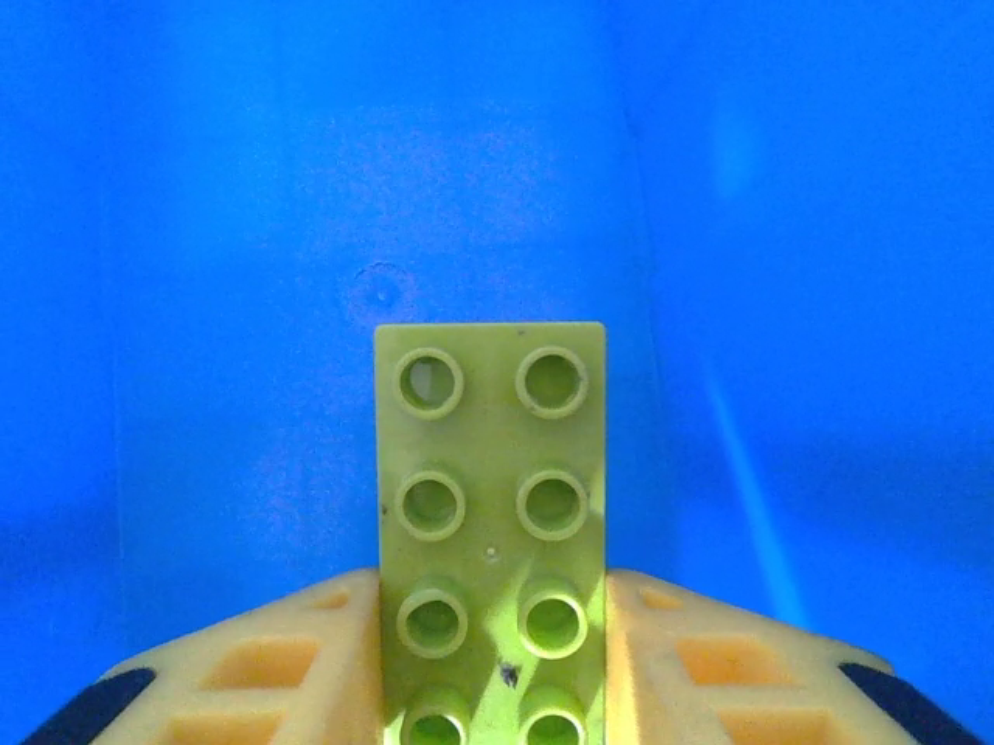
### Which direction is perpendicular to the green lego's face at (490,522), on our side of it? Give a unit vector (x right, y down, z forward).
(-0.01, 0.01, -1.00)

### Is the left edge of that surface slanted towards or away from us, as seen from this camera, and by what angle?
Away from us by 1 degree.

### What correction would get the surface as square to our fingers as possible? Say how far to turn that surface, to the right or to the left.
Turn it to the right by 2 degrees.

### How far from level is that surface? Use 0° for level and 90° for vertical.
8 degrees.

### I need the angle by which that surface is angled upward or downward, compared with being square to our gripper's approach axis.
Upward by 25 degrees.

